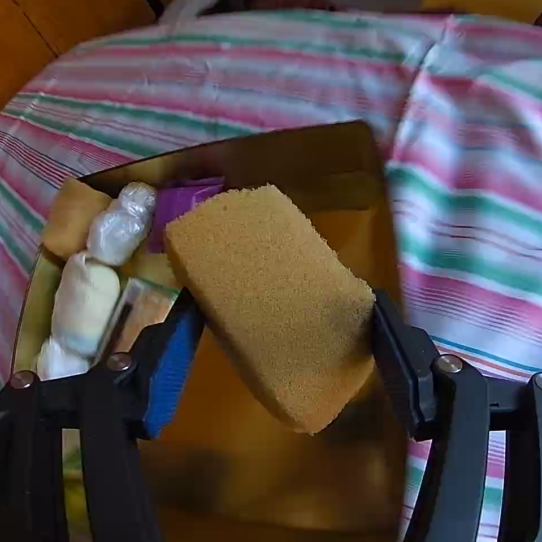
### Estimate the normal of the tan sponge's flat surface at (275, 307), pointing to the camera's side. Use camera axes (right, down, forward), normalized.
[0.04, -0.24, -0.97]

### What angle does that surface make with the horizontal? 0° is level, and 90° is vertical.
21 degrees.

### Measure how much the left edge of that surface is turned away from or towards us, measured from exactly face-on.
3 degrees towards us.

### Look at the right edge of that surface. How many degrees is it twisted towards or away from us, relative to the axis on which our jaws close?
4 degrees away from us.

